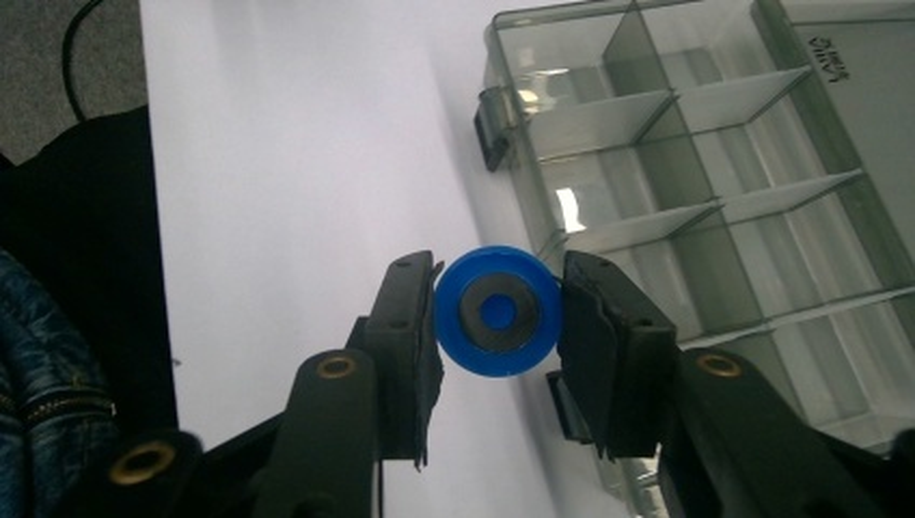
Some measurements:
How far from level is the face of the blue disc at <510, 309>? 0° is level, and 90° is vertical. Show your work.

Normal (right, down, forward): [-0.02, -0.02, -1.00]
Up: [0.08, -0.27, -0.96]
Result: 15 degrees

